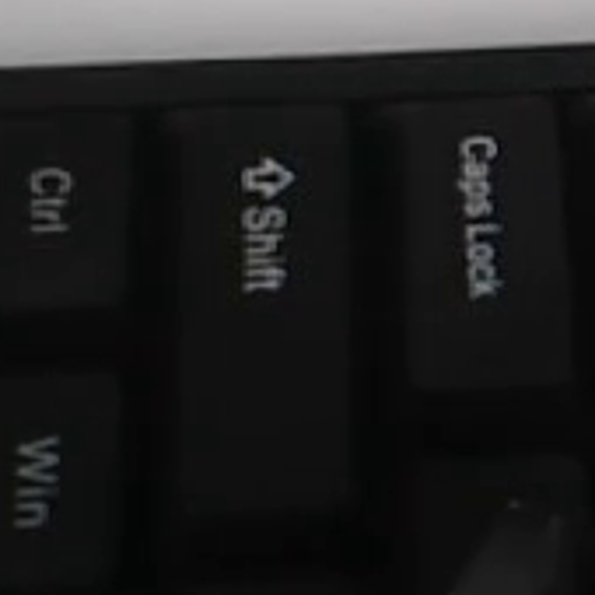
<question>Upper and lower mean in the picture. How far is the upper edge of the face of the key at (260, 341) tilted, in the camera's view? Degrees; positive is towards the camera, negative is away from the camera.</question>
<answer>-21</answer>
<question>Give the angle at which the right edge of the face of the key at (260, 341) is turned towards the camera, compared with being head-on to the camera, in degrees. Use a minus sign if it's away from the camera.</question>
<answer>7</answer>
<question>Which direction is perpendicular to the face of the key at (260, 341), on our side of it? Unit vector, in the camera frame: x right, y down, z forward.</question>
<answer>[-0.09, -0.38, -0.92]</answer>
